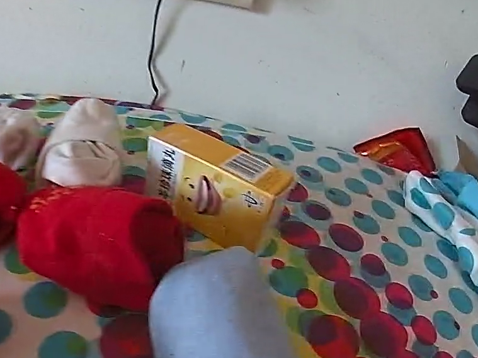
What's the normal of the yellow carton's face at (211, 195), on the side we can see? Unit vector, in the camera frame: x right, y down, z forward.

(-0.49, 0.36, -0.80)

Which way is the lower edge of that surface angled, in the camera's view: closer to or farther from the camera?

farther

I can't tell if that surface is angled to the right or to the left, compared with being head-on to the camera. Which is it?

left

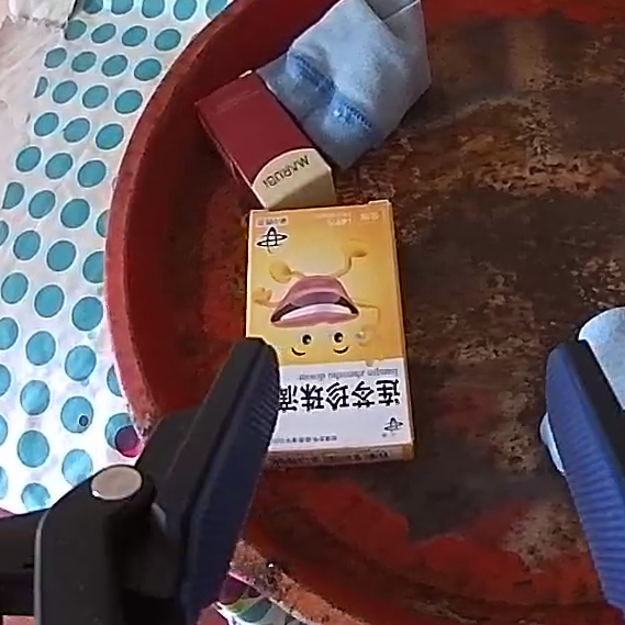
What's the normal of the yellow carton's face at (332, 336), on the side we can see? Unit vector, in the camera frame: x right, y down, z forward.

(-0.13, -0.38, -0.92)

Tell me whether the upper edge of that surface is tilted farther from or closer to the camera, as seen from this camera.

farther

